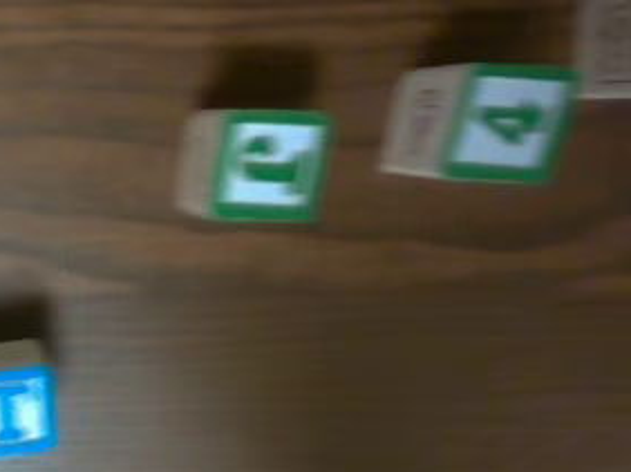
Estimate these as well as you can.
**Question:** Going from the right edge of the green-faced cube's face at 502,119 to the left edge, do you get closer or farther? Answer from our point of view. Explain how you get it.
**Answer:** Normal (right, down, forward): x=0.41, y=0.17, z=-0.90
Result: Closer.

